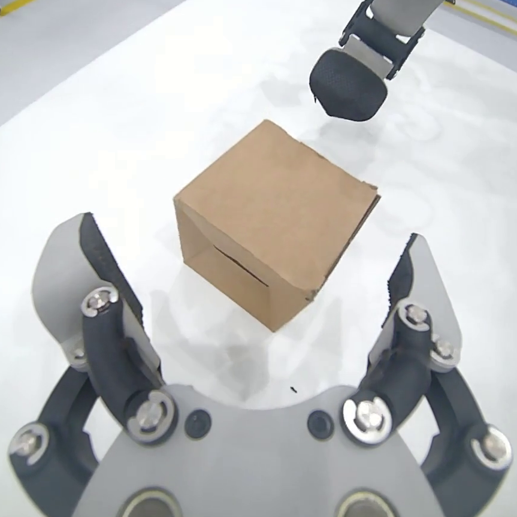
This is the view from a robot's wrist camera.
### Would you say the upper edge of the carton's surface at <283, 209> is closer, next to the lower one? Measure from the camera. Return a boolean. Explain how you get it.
Normal (right, down, forward): (0.13, -0.39, -0.91)
Result: false

